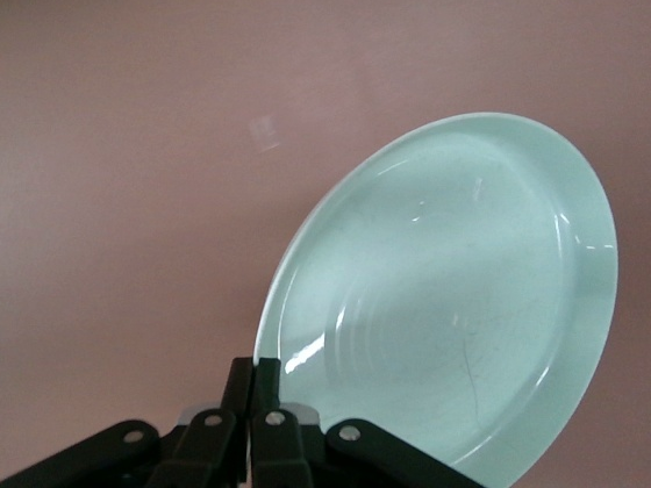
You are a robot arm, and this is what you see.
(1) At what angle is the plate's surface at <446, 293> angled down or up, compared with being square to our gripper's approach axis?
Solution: Down by 11 degrees.
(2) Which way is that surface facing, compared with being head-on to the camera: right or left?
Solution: Right.
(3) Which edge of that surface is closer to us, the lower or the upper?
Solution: Upper.
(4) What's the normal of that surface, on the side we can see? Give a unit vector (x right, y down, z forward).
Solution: x=0.28, y=0.33, z=-0.90
